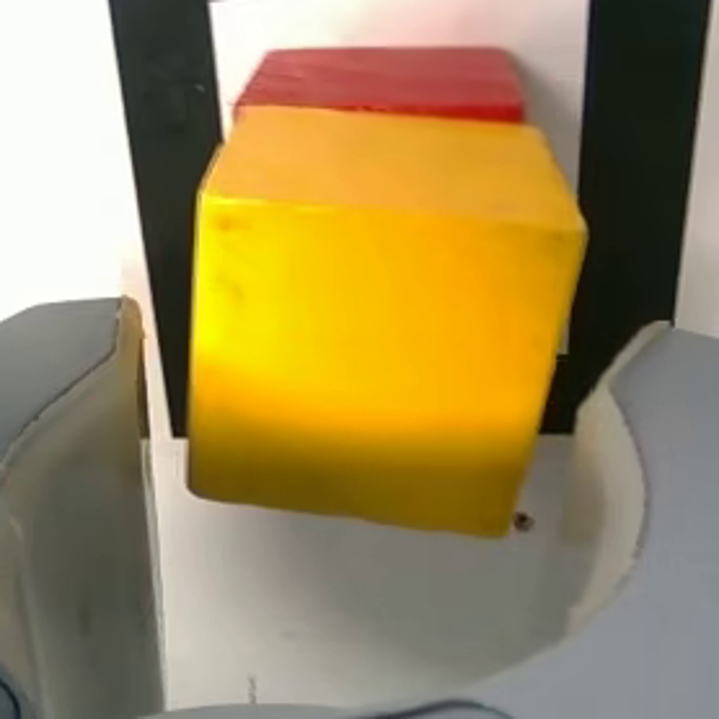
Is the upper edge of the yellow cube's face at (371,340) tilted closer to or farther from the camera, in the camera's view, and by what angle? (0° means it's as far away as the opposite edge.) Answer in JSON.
{"direction": "closer", "degrees": 17}

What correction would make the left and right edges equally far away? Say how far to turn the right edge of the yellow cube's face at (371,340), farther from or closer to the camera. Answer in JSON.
{"turn": "farther", "degrees": 2}

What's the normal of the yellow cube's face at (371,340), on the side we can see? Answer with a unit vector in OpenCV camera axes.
[-0.05, 0.31, -0.95]

